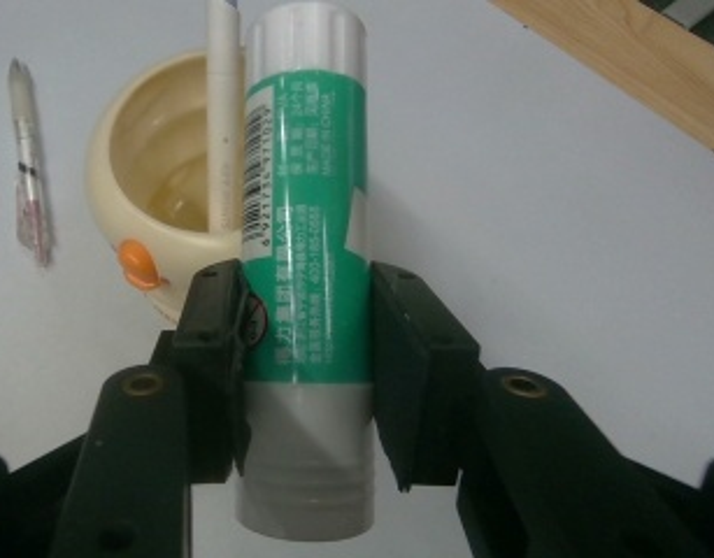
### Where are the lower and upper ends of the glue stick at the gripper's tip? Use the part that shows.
(315, 540) and (297, 3)

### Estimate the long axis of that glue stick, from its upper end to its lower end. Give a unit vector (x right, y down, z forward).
[0.04, 0.99, -0.12]

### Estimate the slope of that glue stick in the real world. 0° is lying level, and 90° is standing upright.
15°

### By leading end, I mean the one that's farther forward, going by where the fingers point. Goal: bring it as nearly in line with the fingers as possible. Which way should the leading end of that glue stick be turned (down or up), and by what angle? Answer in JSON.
{"turn": "down", "degrees": 65}

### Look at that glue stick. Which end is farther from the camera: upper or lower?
the upper end

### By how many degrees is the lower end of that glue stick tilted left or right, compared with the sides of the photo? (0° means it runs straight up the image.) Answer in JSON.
{"direction": "right", "degrees": 2}

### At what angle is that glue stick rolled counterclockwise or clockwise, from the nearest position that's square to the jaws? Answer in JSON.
{"direction": "counterclockwise", "degrees": 1}

